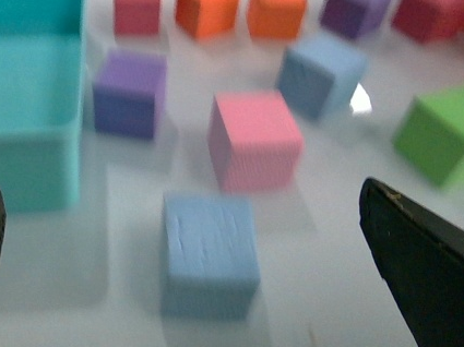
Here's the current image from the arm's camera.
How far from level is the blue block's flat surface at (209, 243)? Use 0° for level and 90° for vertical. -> 1°
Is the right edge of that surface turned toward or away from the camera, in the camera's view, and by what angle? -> away by 8°
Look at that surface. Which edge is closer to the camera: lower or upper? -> lower
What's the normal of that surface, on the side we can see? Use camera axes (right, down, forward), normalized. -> (0.15, -0.65, -0.75)
